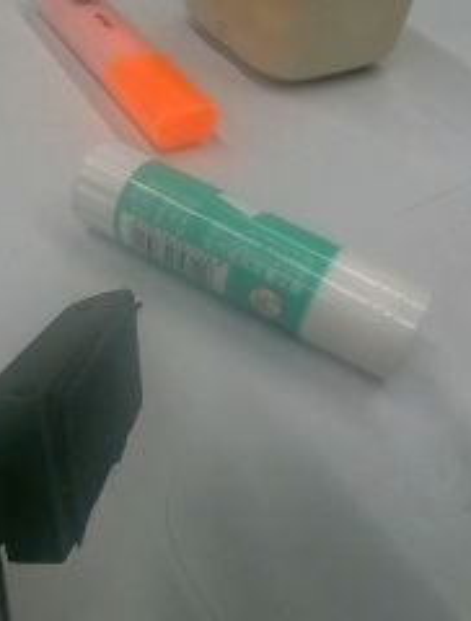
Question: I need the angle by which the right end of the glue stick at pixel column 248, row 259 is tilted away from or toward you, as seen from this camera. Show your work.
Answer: Ends: right column 411, row 342; left column 77, row 172
Axis, left to right (right, down, forward): x=0.86, y=0.46, z=-0.24
Result: toward by 17 deg

